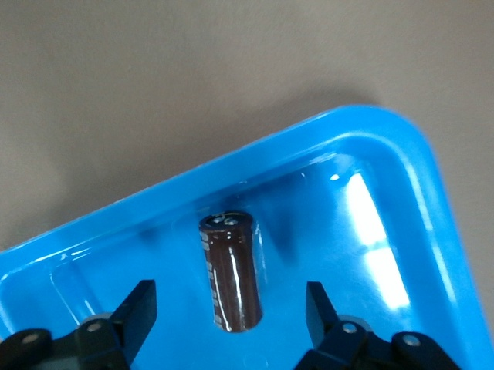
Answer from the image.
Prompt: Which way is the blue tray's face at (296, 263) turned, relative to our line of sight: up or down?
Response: Down.

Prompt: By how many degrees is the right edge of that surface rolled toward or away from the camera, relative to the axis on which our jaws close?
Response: 6 degrees toward the camera.

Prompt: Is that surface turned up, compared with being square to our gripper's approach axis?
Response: No.

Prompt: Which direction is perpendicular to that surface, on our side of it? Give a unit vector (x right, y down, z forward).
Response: (-0.11, 0.25, -0.96)

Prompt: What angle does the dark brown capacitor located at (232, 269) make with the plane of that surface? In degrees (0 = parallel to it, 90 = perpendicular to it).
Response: 0 degrees.

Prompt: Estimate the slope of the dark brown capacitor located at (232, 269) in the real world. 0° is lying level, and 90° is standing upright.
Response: 2 degrees.

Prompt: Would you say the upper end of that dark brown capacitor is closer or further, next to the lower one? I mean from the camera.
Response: Closer.

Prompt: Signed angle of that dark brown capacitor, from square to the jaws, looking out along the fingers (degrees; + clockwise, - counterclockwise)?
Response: -5

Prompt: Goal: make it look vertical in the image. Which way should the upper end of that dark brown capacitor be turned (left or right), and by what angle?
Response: Turn it 7 degrees right.

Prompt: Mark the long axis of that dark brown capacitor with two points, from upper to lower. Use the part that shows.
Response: (225, 211) and (240, 332)

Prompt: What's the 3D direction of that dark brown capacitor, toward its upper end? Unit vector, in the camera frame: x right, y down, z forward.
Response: (-0.10, -0.97, -0.24)

